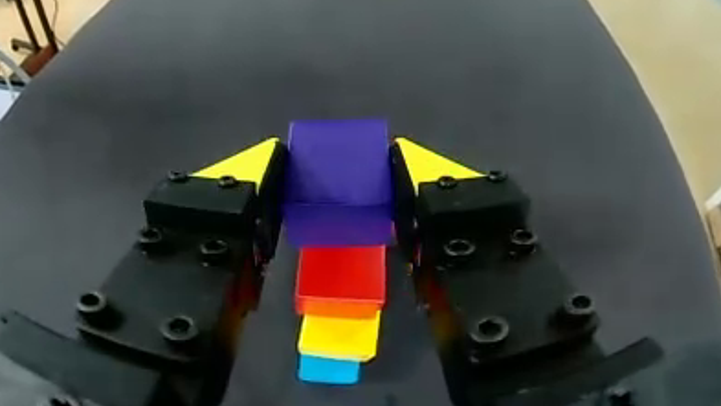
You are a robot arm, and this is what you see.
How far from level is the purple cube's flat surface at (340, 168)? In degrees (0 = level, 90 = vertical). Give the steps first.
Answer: Normal (right, down, forward): (0.01, -0.42, -0.91)
Up: (0.10, -0.47, -0.88)
Result: 6°
